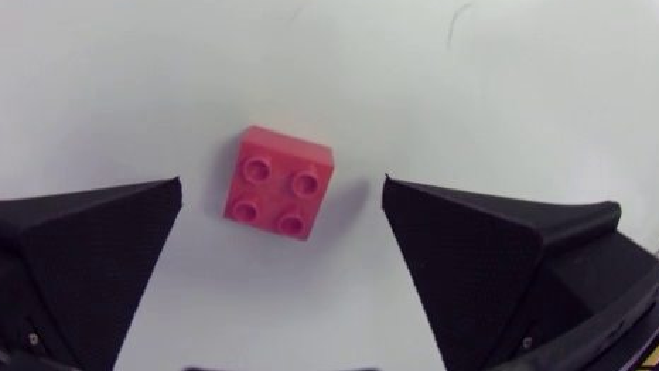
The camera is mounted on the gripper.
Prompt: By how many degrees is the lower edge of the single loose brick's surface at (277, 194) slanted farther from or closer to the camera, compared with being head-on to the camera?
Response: 27 degrees farther

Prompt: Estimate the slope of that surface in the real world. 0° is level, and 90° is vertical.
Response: 1 degree

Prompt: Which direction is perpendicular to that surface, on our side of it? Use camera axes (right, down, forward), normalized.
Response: x=0.06, y=0.43, z=-0.90

